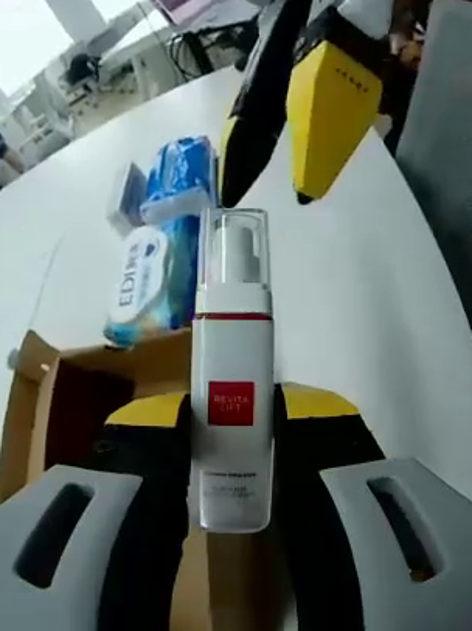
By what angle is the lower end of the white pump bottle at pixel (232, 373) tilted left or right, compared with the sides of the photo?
Left by 1 degree.

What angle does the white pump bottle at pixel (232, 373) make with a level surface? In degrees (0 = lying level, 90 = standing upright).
13 degrees.

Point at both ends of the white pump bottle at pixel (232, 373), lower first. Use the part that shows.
(229, 532) and (233, 210)

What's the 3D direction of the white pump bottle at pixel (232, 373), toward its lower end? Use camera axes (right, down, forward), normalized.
[0.00, 0.98, -0.21]

